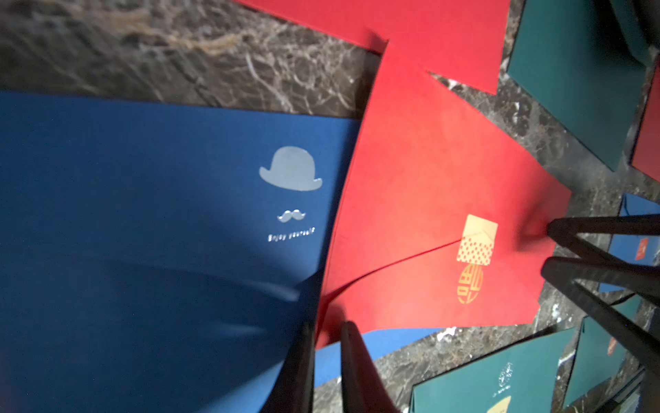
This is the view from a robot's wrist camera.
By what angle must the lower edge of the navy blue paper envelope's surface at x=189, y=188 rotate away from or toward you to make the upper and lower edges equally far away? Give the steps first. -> Normal (right, down, forward): x=0.44, y=0.18, z=-0.88
Result: turn it 7° toward me
